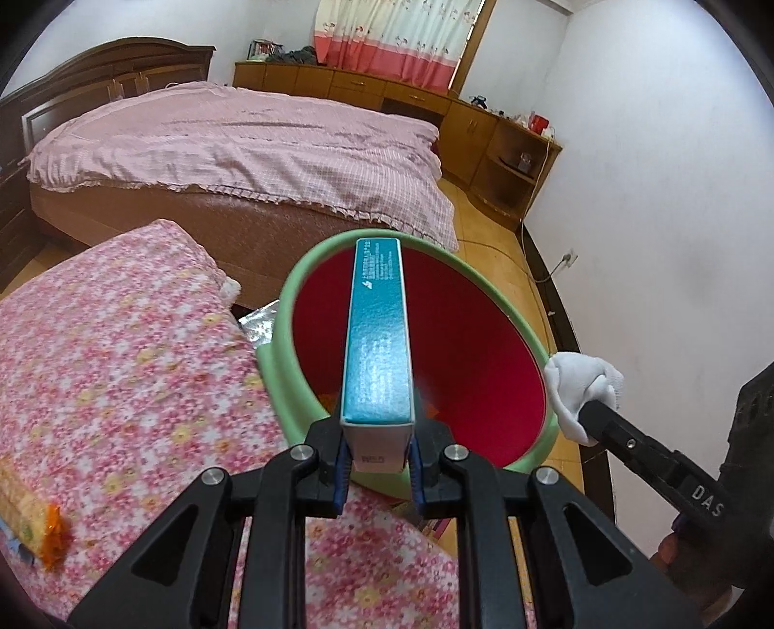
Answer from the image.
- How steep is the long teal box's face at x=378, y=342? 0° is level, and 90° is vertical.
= 16°
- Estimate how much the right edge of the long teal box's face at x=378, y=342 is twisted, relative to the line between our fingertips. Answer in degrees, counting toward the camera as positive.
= 0
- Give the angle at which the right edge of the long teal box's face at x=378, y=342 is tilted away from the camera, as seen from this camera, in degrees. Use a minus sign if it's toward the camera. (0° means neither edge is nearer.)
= 0
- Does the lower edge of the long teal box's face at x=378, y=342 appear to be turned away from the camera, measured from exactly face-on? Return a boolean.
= False
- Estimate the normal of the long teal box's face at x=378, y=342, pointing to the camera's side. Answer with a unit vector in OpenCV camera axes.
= x=0.02, y=-0.70, z=-0.71
